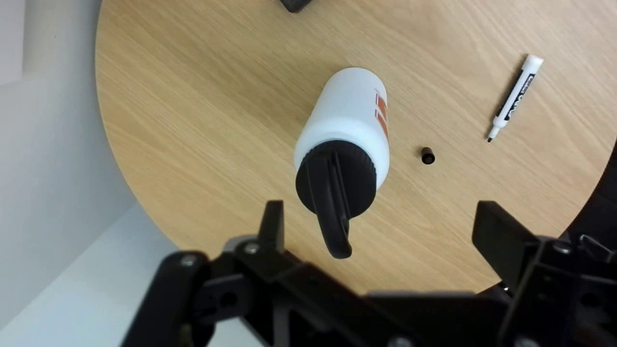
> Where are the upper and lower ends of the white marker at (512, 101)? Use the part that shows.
(538, 57) and (488, 141)
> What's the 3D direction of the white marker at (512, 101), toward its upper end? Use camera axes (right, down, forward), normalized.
(0.23, -0.81, -0.53)
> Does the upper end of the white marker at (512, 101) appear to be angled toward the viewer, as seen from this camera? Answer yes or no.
yes
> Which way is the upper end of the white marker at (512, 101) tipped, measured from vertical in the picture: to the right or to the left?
right
